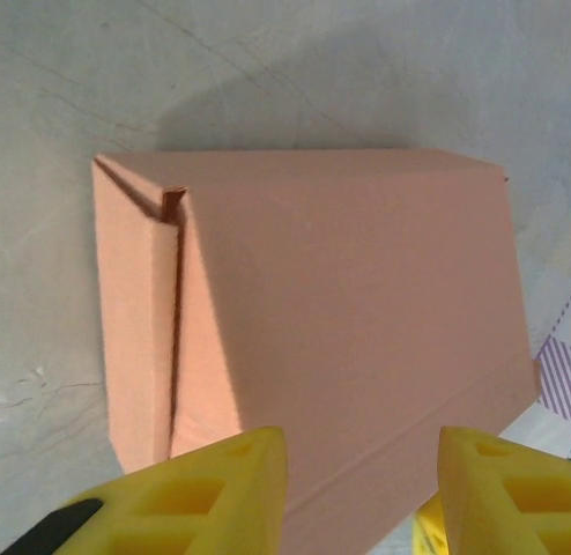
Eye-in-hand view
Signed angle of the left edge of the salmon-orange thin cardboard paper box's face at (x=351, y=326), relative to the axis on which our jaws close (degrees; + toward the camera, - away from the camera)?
47

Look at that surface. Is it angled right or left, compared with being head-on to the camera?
Right.

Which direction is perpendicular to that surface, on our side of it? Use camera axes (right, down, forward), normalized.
(0.61, 0.05, -0.79)

